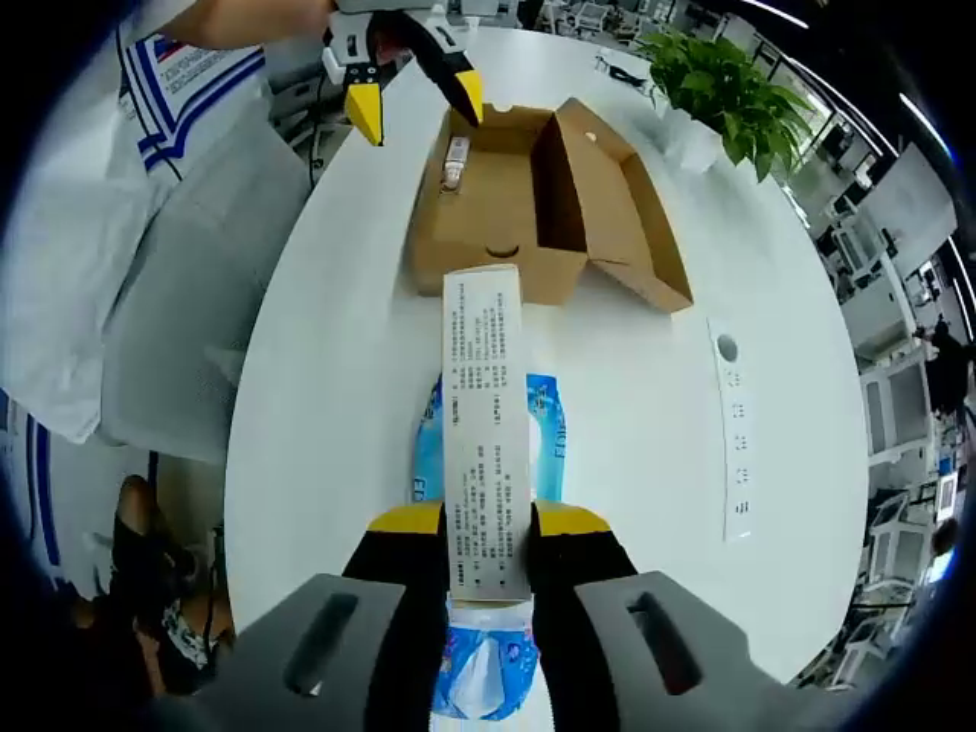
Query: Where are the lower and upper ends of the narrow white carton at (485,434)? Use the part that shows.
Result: (489,601) and (482,266)
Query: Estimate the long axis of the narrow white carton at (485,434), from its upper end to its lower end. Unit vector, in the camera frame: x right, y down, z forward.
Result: x=0.02, y=0.96, z=-0.28
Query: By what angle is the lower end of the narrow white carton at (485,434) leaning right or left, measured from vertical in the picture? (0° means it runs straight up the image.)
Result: Right by 1°.
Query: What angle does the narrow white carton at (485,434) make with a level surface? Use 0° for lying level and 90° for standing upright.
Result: 3°.
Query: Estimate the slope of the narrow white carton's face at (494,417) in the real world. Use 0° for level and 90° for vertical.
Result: 8°.
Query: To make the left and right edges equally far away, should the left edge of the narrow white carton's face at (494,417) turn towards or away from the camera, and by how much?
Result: Turn it towards the camera by 2°.
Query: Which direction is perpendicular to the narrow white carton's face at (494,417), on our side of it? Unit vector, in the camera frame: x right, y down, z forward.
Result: x=-0.06, y=-0.28, z=-0.96
